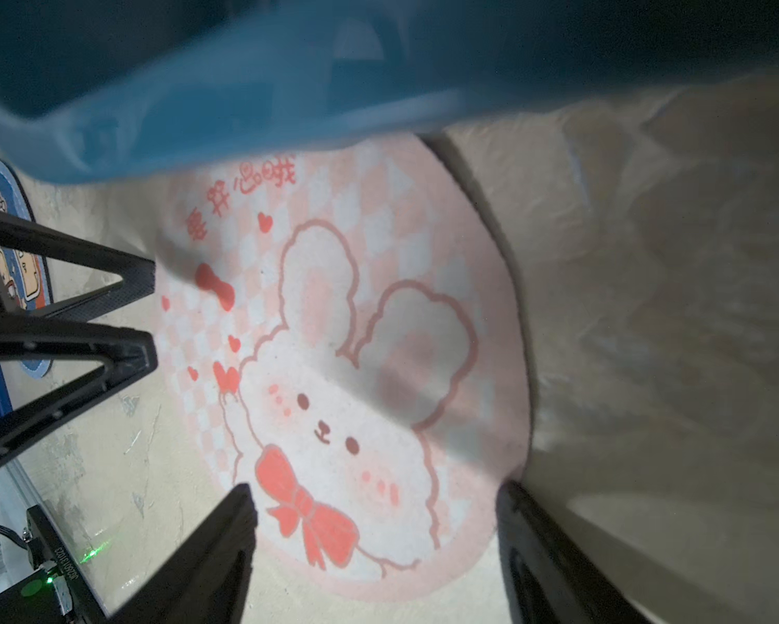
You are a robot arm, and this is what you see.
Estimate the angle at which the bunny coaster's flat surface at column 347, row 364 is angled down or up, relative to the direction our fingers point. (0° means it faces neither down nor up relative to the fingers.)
13° up

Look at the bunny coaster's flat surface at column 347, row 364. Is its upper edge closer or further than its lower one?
closer

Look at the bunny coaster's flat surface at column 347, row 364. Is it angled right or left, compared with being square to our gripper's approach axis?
left

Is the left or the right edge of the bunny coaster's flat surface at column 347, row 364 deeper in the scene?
left

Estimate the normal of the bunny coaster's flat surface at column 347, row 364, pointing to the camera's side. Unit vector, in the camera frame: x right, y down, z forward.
(-0.49, 0.21, -0.85)

